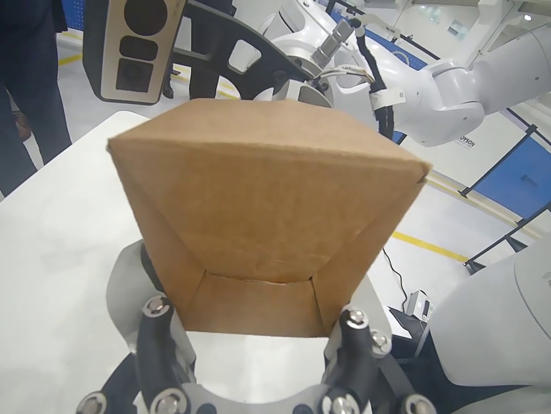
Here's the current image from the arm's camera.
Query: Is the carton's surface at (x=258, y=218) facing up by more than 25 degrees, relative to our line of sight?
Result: Nope
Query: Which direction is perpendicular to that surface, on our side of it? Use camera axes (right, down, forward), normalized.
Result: [0.02, 0.58, -0.81]
